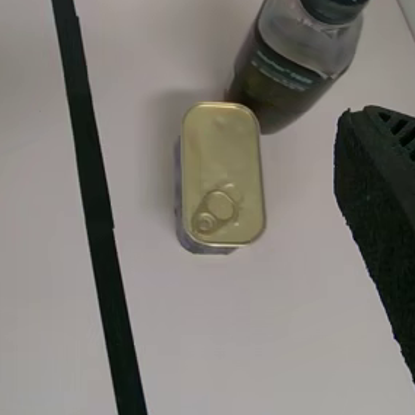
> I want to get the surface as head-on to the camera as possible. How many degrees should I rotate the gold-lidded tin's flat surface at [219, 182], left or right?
Turn it left by 12 degrees
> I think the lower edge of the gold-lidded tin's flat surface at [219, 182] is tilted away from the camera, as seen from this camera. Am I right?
No
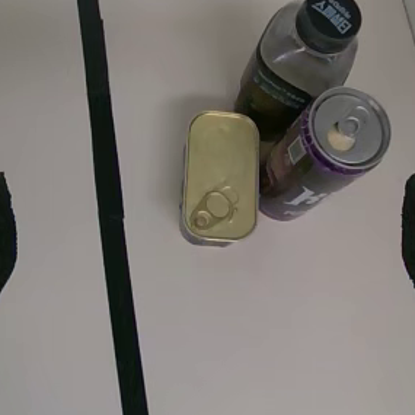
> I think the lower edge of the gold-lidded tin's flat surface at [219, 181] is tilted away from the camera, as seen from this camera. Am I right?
No
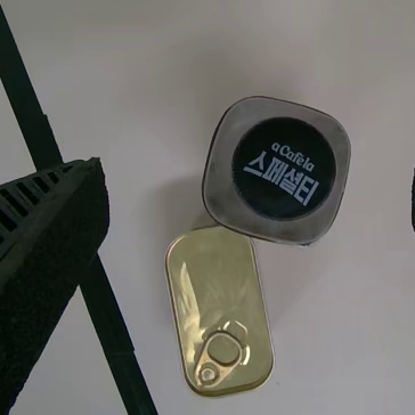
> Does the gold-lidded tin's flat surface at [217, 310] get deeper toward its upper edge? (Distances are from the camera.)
No
